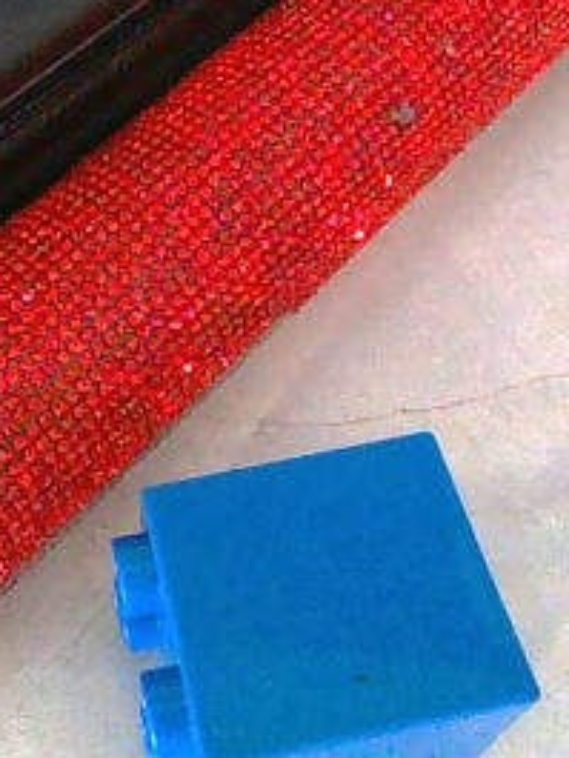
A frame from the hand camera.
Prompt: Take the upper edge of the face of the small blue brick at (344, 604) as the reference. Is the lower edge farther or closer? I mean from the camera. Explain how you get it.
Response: Normal (right, down, forward): [0.10, -0.44, -0.89]
Result: Closer.

